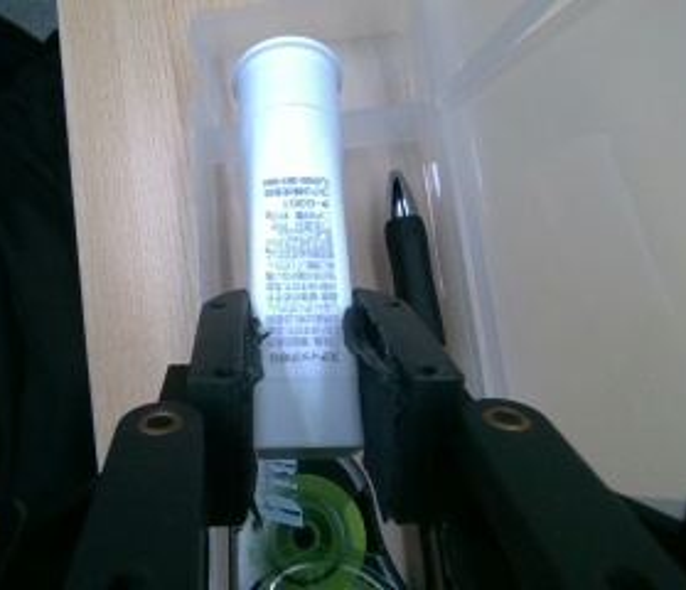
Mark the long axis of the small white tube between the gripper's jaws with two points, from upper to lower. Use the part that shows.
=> 282,37 and 314,456
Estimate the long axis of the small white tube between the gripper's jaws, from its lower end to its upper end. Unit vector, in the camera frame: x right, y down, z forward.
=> [-0.09, -0.97, 0.24]
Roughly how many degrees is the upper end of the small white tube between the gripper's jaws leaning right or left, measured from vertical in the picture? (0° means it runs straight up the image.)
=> Left by 4 degrees
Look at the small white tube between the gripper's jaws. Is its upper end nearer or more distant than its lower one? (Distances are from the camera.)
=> More distant
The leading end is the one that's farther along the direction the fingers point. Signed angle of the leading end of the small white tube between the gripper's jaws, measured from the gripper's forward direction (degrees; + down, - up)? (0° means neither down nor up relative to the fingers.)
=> -57
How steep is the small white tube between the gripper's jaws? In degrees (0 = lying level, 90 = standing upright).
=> 1 degree
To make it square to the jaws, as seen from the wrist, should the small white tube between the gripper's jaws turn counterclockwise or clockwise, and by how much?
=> Turn it clockwise by 4 degrees
